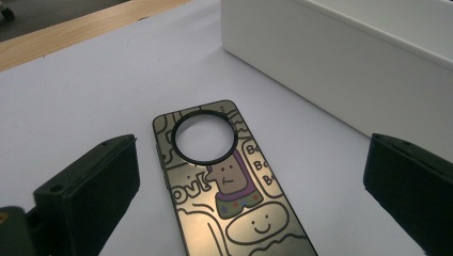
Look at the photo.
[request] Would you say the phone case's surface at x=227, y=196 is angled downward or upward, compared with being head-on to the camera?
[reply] Up
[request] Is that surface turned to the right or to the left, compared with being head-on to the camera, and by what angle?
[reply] 3° right
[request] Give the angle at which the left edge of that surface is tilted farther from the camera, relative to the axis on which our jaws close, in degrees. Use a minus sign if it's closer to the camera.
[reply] -3
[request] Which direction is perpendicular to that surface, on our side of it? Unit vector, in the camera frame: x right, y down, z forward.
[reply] [0.05, -0.59, -0.81]
